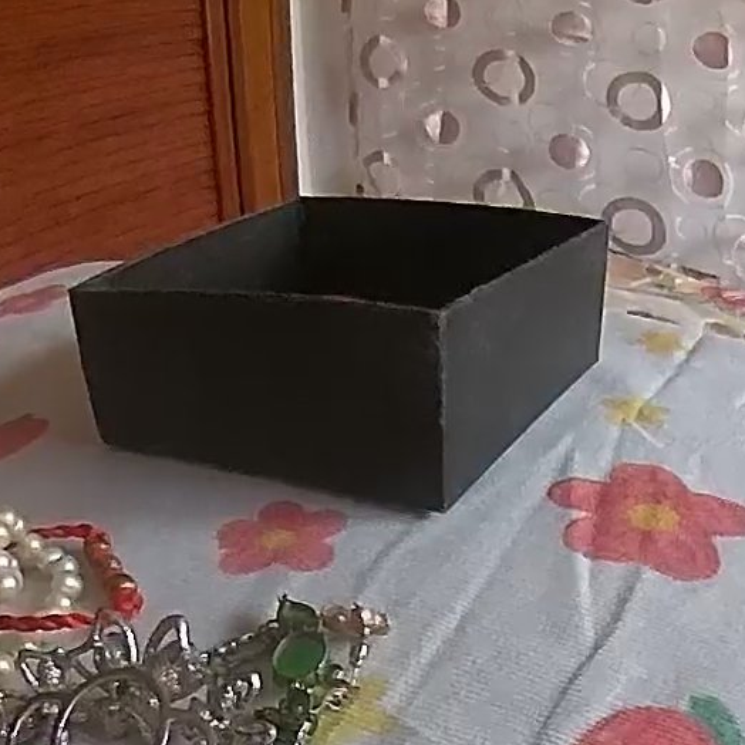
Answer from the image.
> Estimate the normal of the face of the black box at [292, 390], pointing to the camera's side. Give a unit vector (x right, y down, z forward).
[-0.50, 0.37, -0.78]
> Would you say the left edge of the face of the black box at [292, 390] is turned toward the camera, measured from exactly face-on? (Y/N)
N
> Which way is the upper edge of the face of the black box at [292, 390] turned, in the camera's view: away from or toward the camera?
Toward.
